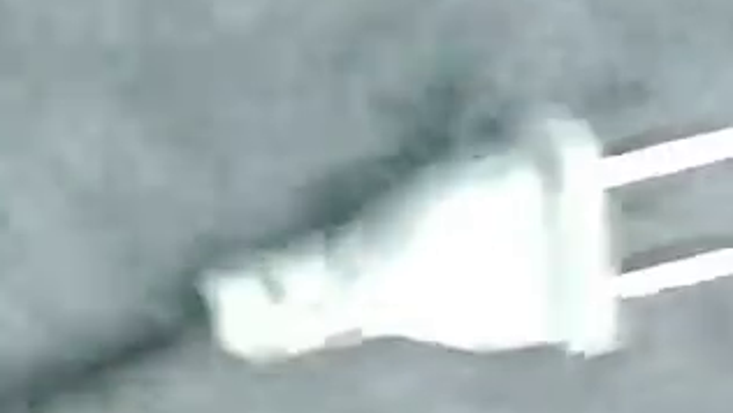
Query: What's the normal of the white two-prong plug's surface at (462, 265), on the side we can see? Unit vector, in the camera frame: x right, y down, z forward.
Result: x=0.22, y=0.19, z=-0.96
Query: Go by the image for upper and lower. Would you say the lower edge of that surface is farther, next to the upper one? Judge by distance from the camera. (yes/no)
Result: yes
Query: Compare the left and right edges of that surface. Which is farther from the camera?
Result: the right edge
